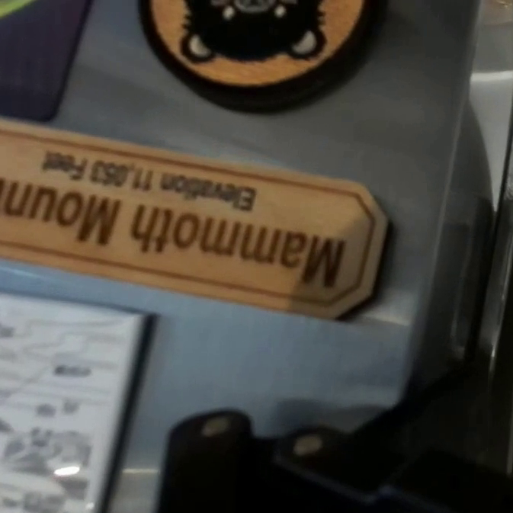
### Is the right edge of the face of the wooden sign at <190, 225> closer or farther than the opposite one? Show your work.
Normal (right, down, forward): x=-0.41, y=-0.18, z=-0.90
Result: Closer.

